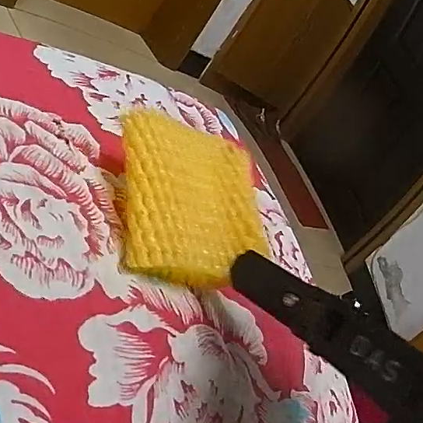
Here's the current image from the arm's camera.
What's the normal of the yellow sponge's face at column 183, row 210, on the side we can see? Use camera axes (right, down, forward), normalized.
(0.65, -0.40, -0.65)
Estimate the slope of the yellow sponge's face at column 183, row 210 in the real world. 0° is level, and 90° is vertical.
17 degrees
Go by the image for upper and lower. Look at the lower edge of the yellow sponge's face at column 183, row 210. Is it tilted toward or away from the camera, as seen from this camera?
Toward
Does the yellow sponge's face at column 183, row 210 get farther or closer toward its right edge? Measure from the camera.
Farther
